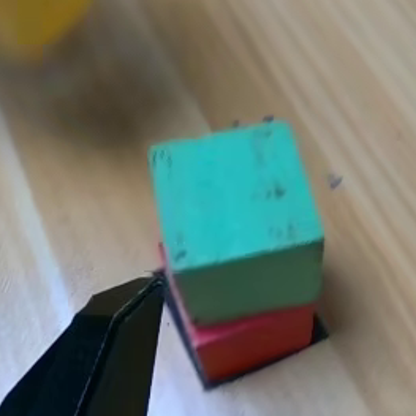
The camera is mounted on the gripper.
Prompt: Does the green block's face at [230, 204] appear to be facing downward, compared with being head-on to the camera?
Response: no

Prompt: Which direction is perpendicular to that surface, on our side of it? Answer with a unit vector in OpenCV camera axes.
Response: [-0.14, -0.58, -0.81]

